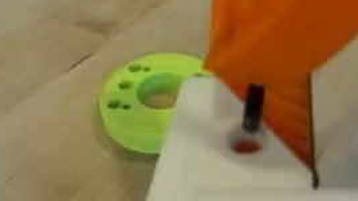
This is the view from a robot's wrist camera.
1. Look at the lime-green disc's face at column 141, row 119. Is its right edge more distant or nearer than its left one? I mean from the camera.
Nearer
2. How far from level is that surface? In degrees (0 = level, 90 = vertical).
1°
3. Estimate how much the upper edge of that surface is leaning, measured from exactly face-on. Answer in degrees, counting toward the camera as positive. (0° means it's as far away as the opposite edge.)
-43
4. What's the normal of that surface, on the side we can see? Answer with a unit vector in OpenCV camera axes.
(-0.08, -0.70, -0.71)
